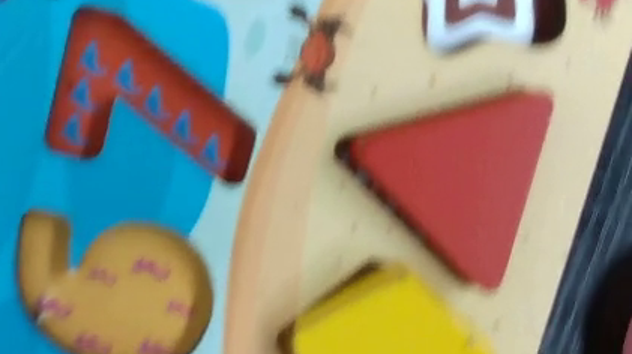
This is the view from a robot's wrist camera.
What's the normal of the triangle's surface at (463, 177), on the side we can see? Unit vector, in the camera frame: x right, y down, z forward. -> [0.15, 0.05, -0.99]
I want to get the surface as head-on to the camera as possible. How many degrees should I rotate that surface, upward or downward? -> turn it 3° up
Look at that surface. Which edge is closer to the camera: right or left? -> left
